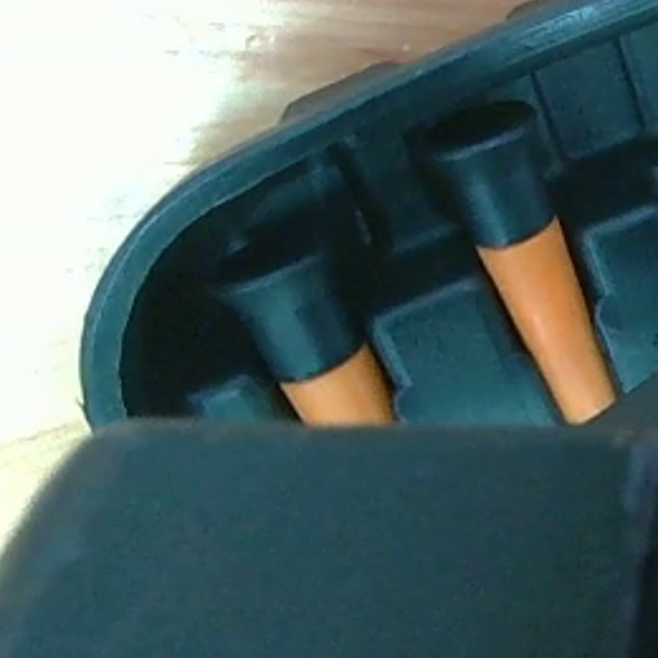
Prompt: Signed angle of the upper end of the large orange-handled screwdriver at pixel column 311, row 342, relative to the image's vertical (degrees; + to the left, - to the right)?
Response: 33

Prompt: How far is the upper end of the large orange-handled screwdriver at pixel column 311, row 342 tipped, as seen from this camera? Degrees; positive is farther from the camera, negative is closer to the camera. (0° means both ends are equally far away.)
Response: -19

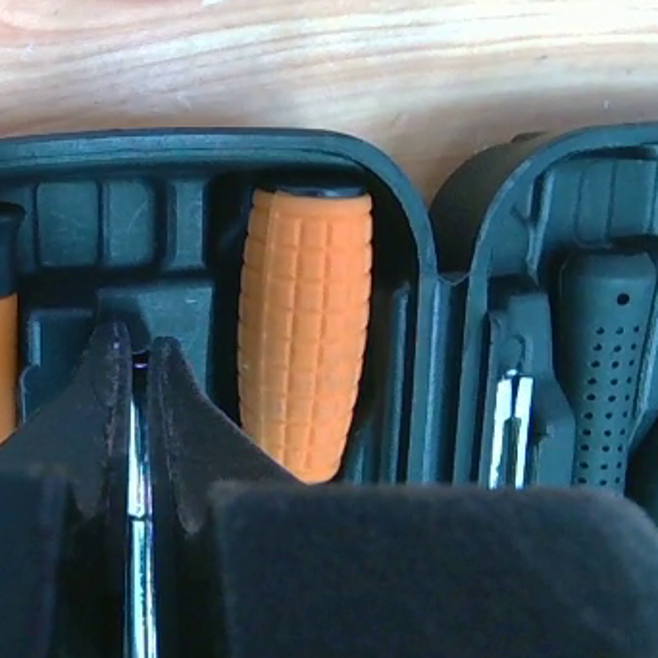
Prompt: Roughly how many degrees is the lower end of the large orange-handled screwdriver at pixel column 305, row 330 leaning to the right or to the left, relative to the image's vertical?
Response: left by 5 deg

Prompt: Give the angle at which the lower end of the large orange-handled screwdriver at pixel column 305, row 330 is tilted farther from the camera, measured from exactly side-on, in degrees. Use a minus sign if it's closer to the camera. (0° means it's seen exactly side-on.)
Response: 18

